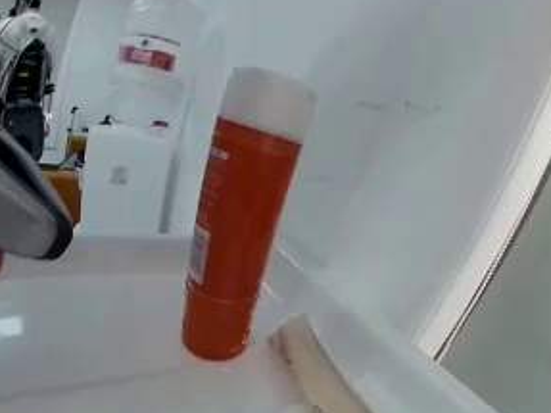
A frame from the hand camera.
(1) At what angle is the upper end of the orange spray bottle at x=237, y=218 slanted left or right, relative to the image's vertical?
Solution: 14 degrees right
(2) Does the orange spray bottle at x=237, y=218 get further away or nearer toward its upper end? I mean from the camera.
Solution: nearer
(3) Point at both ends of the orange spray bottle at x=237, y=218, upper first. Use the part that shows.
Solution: x=280, y=74 and x=210, y=360
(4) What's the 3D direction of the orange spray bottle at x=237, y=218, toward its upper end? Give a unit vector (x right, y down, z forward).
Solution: [0.28, -0.92, -0.27]
